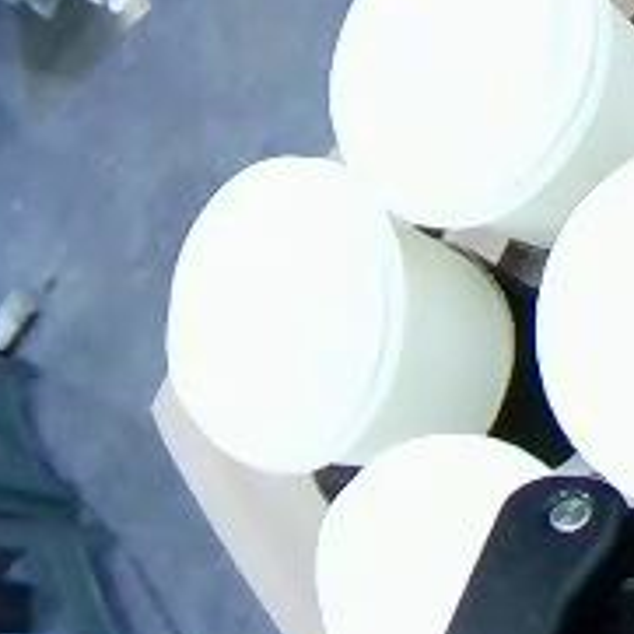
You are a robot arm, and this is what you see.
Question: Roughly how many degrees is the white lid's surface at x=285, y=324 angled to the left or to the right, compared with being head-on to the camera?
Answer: left by 39°

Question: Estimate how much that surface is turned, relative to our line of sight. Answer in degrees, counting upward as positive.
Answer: 7

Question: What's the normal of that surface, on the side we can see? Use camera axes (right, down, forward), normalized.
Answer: x=-0.61, y=-0.09, z=-0.79

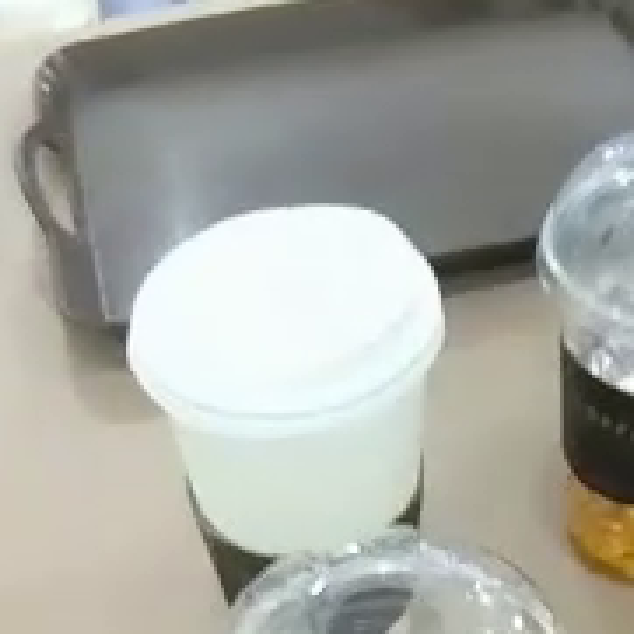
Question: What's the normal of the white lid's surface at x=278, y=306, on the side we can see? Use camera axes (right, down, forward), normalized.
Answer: x=-0.16, y=-0.76, z=-0.63

